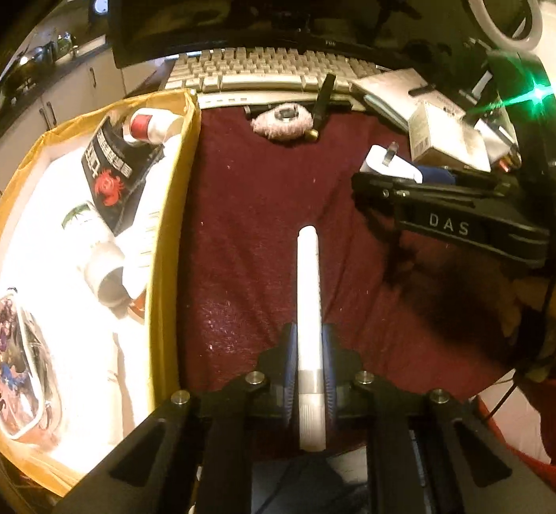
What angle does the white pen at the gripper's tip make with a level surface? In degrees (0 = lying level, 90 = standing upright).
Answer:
8 degrees
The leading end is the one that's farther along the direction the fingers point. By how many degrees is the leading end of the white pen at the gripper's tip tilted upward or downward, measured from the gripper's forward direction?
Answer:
up by 39 degrees
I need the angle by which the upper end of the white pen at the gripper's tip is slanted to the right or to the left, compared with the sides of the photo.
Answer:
left by 2 degrees
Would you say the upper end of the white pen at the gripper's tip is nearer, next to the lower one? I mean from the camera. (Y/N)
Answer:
N
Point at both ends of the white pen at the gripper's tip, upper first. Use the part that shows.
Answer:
(306, 225) and (313, 451)
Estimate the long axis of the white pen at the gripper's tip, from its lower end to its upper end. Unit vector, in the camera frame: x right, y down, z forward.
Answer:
x=0.05, y=-0.79, z=0.61
